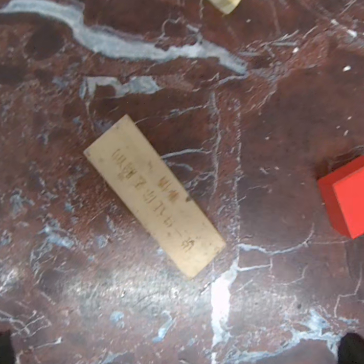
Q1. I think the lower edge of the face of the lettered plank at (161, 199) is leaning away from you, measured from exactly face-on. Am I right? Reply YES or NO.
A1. YES

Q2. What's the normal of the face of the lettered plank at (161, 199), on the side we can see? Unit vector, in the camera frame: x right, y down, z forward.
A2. (0.19, 0.14, -0.97)

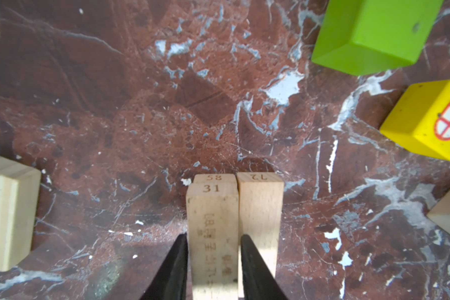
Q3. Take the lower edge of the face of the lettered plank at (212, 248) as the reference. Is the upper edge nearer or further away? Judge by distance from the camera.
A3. nearer

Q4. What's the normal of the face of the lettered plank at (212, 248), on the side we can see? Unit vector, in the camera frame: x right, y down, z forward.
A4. (0.06, 0.23, -0.97)

